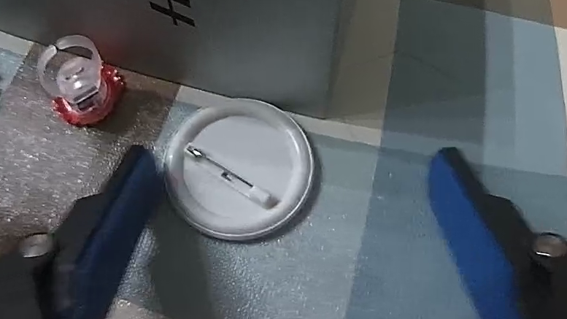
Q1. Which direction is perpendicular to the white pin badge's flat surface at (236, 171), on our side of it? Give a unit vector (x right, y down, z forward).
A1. (-0.06, -0.35, -0.93)

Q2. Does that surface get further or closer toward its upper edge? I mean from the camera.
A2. Further

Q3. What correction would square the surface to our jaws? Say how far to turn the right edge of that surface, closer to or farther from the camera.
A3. Turn it farther from the camera by 2 degrees

